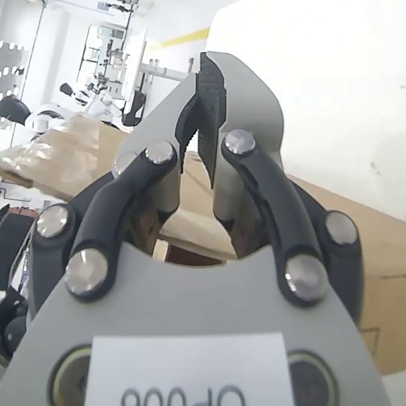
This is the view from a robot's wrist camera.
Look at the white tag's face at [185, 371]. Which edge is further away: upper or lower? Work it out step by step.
Normal (right, down, forward): [0.01, -0.54, -0.84]
Result: Upper.
